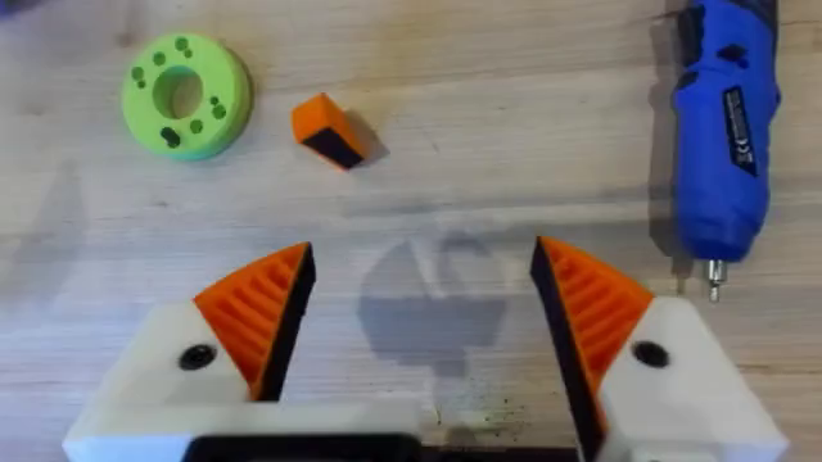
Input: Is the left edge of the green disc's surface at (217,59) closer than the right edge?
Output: No.
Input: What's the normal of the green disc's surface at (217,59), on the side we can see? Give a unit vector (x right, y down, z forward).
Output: [-0.14, -0.04, -0.99]
